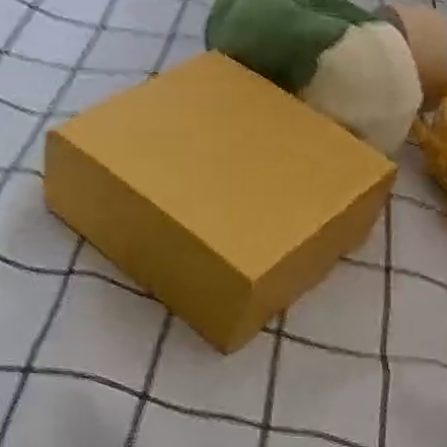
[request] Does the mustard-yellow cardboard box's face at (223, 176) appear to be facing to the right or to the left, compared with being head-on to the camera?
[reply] right
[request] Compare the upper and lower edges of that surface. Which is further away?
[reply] upper
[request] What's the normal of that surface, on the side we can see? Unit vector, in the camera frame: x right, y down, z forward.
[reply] (0.19, -0.70, -0.69)
